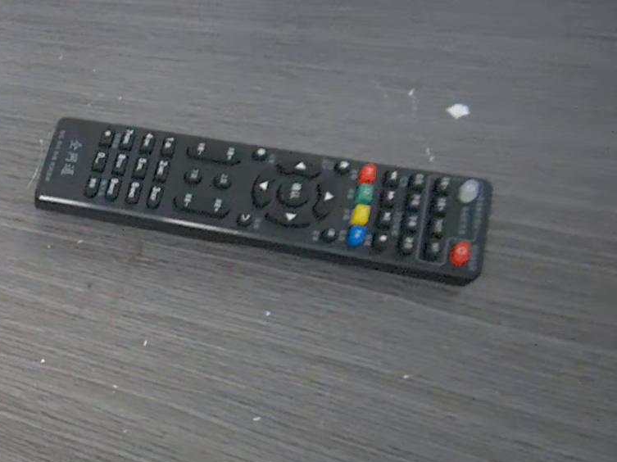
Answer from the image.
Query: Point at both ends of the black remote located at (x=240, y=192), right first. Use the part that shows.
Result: (x=504, y=234) and (x=43, y=160)
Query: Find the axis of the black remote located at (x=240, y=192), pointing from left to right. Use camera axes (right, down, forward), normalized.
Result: x=0.92, y=0.30, z=0.27
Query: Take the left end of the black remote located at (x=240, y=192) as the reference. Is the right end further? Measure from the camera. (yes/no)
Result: yes
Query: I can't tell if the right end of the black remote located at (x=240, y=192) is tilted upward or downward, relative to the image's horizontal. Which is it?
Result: down
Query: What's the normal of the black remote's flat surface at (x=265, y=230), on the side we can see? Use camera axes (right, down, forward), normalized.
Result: x=0.39, y=-0.56, z=-0.73
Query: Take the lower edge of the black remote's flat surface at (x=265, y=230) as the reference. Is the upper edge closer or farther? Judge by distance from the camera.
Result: farther
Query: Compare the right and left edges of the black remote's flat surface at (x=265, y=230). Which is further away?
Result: right
